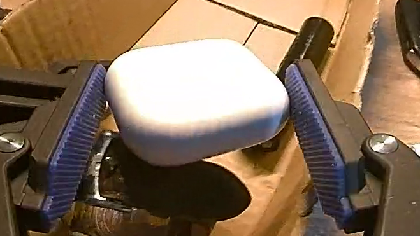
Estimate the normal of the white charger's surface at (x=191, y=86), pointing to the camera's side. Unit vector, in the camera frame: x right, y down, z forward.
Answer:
x=0.04, y=-0.54, z=-0.84
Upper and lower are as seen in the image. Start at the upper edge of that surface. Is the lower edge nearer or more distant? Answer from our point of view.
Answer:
nearer
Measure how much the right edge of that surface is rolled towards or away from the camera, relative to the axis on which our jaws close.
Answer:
0°
